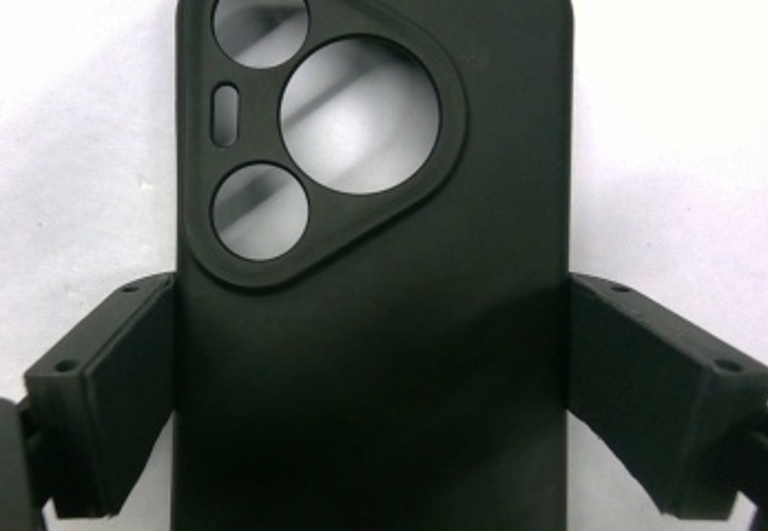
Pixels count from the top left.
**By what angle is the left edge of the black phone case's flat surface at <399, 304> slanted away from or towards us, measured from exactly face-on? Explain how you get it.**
Normal (right, down, forward): [0.10, 0.03, -0.99]
Result: towards by 8°

